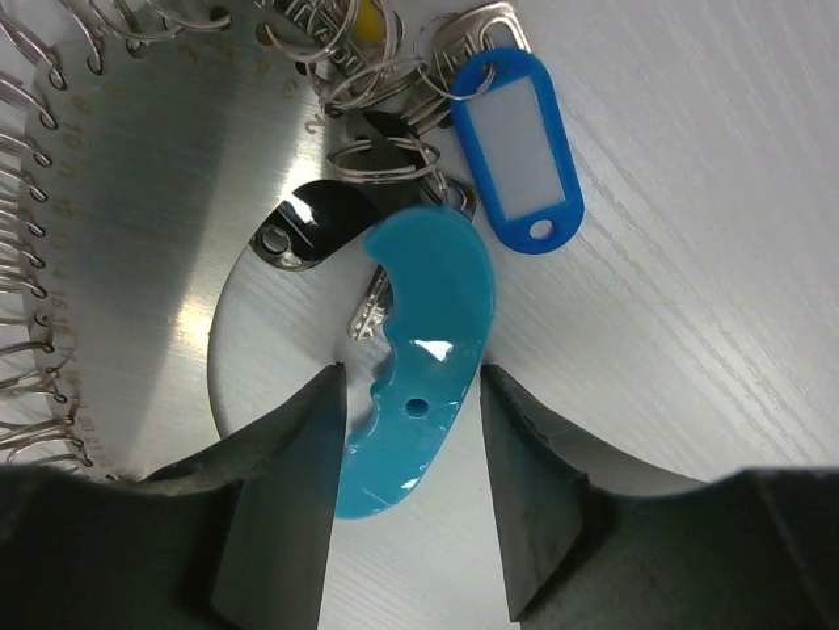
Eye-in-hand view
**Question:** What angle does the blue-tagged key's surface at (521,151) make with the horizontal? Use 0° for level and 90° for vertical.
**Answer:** 3 degrees.

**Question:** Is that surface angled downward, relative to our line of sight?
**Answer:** Yes.

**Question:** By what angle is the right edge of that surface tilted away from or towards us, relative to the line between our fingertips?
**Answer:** Away by 1 degree.

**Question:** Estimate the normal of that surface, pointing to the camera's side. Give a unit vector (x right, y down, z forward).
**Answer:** x=0.02, y=0.48, z=-0.88

